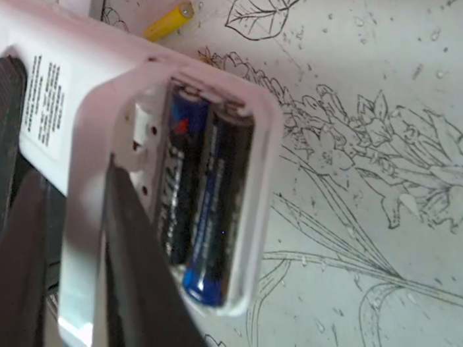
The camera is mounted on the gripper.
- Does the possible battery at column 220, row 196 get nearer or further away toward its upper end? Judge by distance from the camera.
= nearer
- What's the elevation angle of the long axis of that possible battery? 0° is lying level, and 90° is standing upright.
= 10 degrees
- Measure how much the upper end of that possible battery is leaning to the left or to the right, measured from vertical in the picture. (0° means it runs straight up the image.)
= 8 degrees to the right
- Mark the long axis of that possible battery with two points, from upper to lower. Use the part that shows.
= column 233, row 102 and column 205, row 305
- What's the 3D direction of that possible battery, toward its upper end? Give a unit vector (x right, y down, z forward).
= [0.20, -0.90, -0.38]
